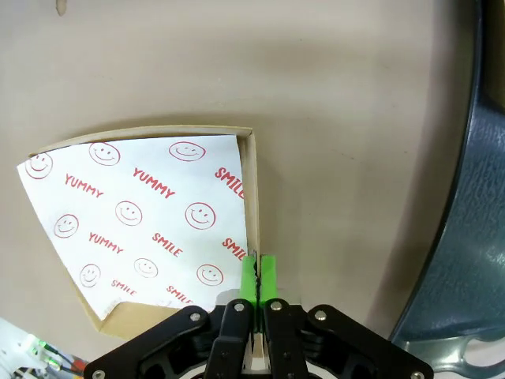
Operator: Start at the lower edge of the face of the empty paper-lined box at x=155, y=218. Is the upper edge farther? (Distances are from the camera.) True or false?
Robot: false
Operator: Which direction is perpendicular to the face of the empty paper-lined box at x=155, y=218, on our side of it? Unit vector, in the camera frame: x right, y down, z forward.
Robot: [-0.06, 0.42, -0.90]
